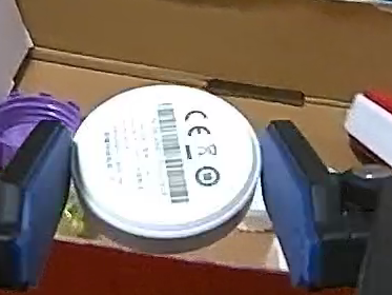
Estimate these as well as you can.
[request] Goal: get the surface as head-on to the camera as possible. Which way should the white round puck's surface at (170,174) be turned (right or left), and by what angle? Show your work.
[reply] Normal (right, down, forward): x=0.03, y=-0.54, z=-0.84
Result: 0°
